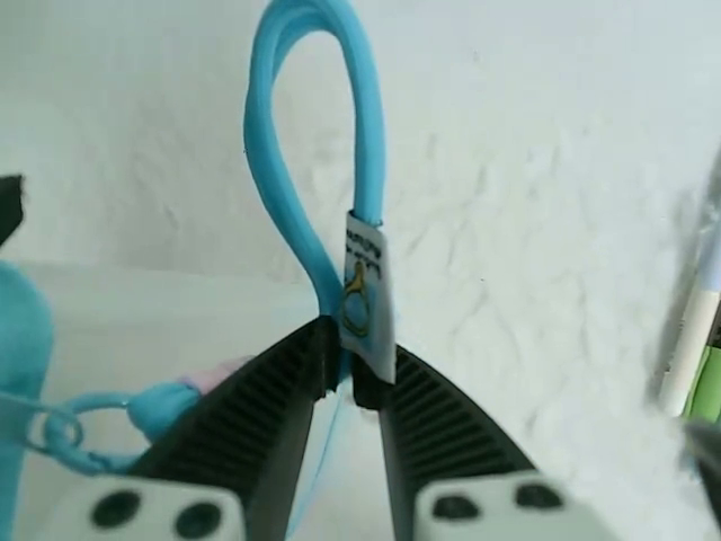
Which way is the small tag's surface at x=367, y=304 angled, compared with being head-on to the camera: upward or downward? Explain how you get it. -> Normal (right, down, forward): [-0.83, 0.27, -0.49]
Result: Down.
